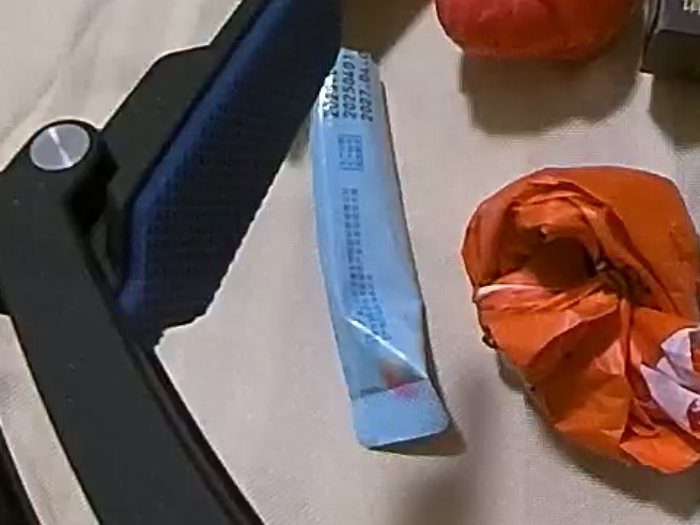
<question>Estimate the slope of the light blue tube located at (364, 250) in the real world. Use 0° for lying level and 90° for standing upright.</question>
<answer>3°</answer>
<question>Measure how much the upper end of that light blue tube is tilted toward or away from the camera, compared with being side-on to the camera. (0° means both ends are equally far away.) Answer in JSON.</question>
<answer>{"direction": "away", "degrees": 18}</answer>
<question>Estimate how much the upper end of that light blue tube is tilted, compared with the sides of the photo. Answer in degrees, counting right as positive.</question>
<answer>-9</answer>
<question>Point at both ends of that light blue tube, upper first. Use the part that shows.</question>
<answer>(342, 50) and (401, 445)</answer>
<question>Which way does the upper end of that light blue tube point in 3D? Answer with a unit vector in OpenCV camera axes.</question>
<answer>[-0.08, -0.96, 0.27]</answer>
